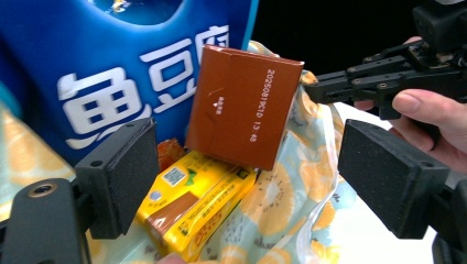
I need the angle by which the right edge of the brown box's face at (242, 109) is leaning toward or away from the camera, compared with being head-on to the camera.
7 deg toward
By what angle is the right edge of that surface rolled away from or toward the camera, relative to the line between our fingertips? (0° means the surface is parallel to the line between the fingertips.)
9 deg toward
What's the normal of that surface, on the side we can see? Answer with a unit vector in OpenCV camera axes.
x=-0.16, y=0.21, z=-0.96
